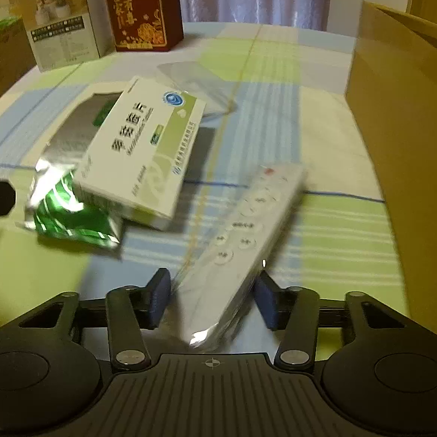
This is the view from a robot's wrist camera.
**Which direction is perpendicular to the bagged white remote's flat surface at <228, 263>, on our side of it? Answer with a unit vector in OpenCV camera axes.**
(-0.23, -0.65, -0.72)

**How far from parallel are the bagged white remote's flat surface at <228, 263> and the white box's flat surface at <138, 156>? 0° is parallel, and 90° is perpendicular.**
37 degrees.

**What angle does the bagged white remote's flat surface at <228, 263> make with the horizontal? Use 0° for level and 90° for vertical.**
14 degrees.

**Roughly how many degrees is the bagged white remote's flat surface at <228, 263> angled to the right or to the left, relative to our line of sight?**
14 degrees to the left.

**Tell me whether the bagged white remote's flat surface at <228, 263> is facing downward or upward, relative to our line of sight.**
Upward.

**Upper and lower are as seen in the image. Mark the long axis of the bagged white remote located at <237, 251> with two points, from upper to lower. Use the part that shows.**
<290, 159> and <180, 341>

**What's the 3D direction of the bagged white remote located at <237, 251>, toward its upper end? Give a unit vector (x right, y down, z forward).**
(0.49, -0.71, 0.50)

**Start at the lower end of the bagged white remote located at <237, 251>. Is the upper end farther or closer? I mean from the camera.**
Farther.

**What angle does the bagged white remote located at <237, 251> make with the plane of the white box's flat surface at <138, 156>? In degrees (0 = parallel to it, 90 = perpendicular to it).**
1 degree.

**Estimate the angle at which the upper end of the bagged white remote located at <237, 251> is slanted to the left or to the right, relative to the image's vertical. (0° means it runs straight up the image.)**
31 degrees to the right.

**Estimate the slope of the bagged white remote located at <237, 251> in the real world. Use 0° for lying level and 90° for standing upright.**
1 degree.

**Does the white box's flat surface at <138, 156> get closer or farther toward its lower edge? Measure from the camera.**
Closer.

